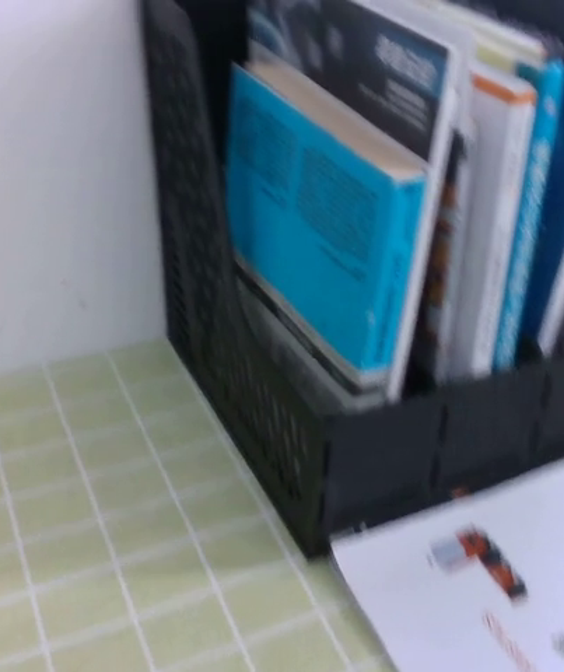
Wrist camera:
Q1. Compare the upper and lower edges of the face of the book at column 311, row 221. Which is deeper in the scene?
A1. Lower.

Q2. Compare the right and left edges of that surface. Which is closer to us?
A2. Right.

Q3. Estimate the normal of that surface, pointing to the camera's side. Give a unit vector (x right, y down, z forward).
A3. x=-0.88, y=0.17, z=-0.43

